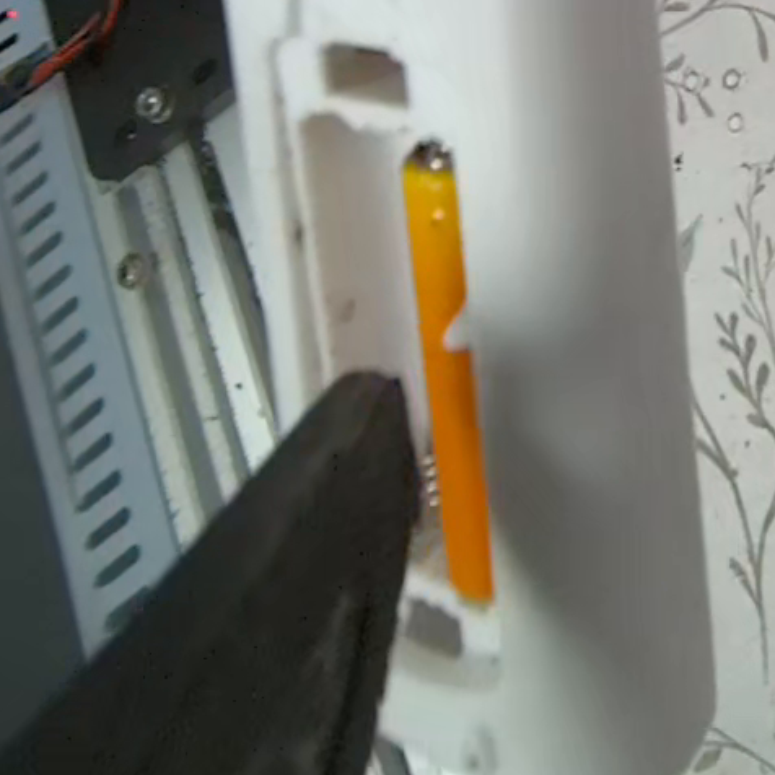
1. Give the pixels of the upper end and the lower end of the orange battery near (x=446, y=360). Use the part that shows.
(x=422, y=144) and (x=474, y=606)
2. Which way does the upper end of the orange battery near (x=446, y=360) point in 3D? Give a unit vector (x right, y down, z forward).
(-0.18, -0.90, -0.39)
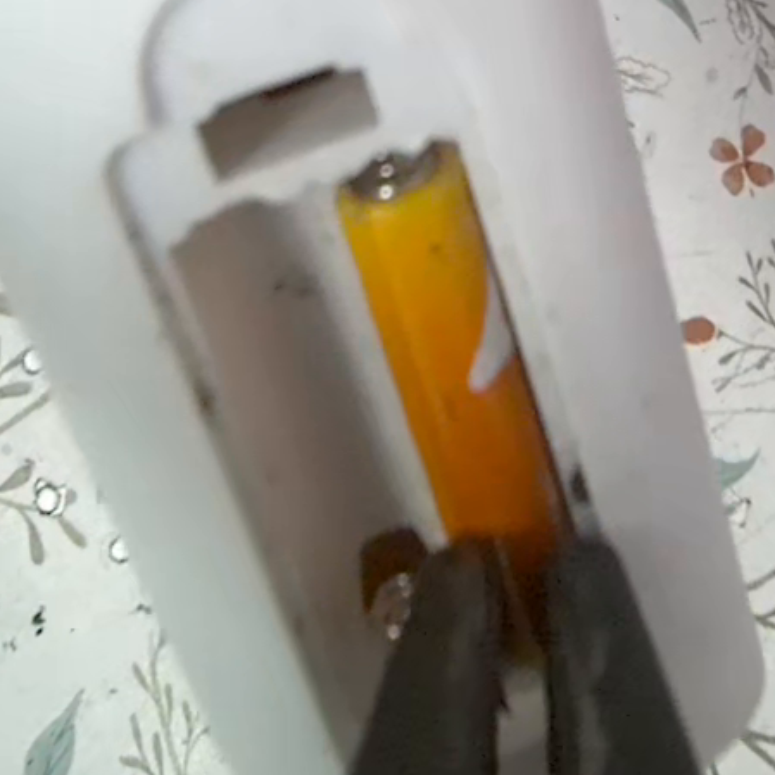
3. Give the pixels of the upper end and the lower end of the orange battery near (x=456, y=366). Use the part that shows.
(x=386, y=156) and (x=534, y=599)
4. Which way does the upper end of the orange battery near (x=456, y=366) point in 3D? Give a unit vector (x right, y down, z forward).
(-0.32, -0.78, -0.53)
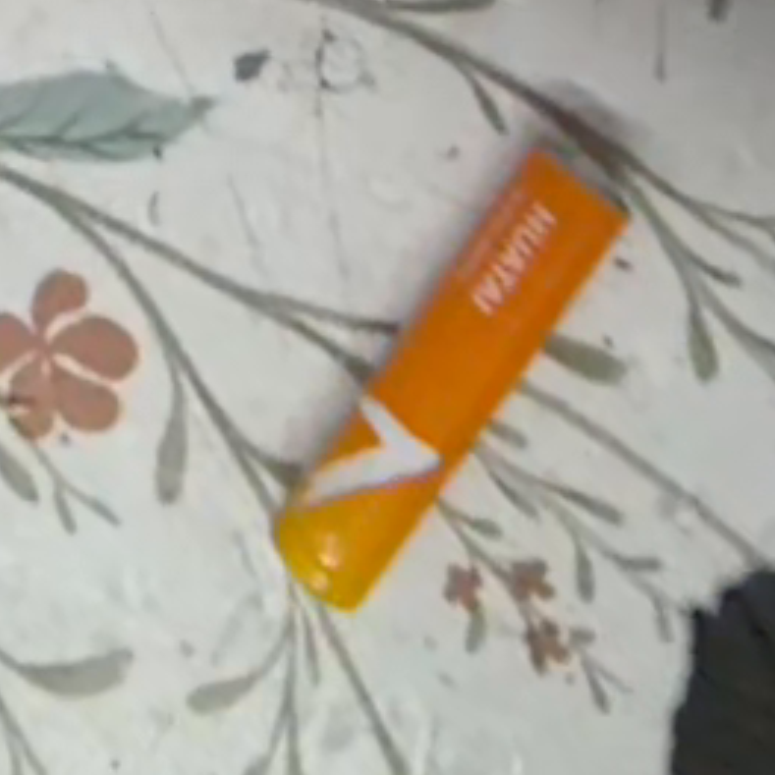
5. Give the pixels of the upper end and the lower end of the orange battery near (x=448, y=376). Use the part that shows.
(x=581, y=171) and (x=310, y=589)
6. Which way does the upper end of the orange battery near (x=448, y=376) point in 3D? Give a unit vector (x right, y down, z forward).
(0.58, -0.77, -0.26)
